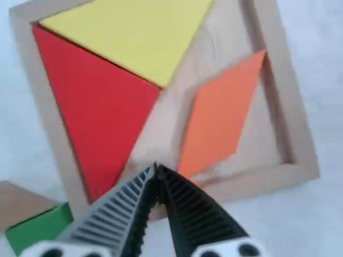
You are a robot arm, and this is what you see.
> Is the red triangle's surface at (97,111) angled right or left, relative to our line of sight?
Left.
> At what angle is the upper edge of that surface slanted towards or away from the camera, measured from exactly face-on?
Towards by 1 degree.
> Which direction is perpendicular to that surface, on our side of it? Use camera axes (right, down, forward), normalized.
(-0.10, 0.08, -0.99)
